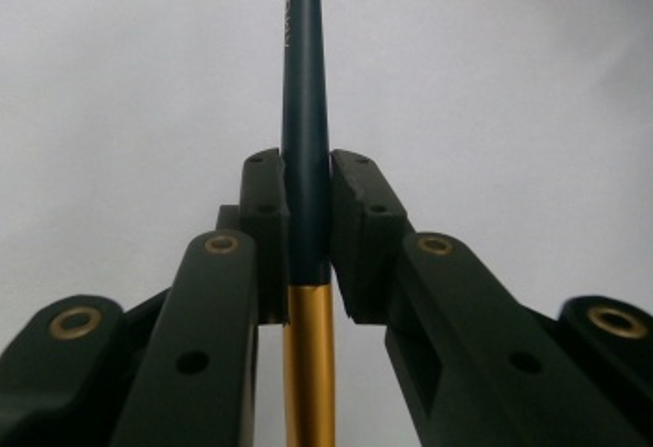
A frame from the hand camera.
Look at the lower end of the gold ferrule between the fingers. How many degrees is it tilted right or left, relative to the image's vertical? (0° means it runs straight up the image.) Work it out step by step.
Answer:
Ends: lower (311,446); upper (310,285)
Result: 0 deg
